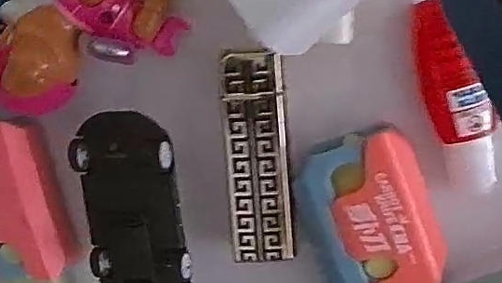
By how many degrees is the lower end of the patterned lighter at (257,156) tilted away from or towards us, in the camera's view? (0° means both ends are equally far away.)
Away by 15°.

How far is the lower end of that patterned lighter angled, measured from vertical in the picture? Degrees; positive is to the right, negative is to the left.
4

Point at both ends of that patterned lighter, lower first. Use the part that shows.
(263,262) and (249,48)

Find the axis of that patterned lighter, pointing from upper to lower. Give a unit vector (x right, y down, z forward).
[0.07, 0.97, 0.21]

